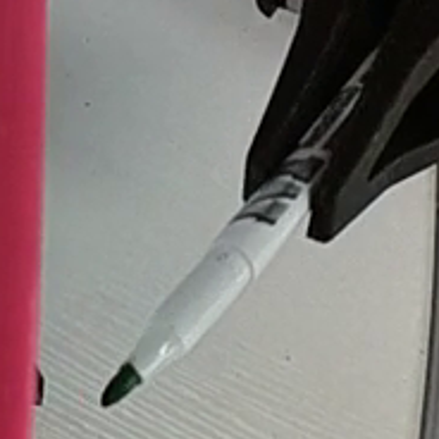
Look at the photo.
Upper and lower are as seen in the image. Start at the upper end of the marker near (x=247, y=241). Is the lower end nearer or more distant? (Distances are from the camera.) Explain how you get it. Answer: Ends: lower (x=110, y=412); upper (x=373, y=62)
Axis, upper to lower (right, down, forward): [-0.52, 0.65, -0.56]
Result: nearer
